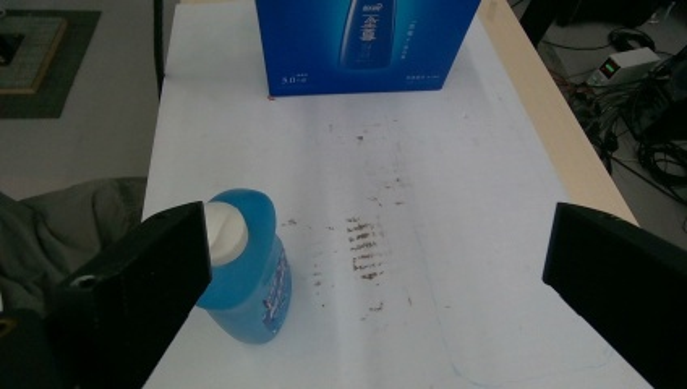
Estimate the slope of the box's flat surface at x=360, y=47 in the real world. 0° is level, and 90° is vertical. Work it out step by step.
Normal (right, down, forward): [0.12, 0.88, -0.47]
Up: [0.06, -0.48, -0.88]
Result: 90°.

